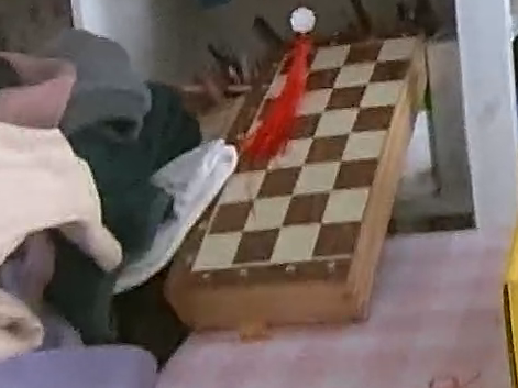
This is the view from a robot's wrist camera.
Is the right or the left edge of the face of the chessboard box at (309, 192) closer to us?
The right edge.
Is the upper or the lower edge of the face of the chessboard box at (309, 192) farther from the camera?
The upper edge.
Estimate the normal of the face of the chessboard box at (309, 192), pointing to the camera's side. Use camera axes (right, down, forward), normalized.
[-0.35, -0.71, -0.61]
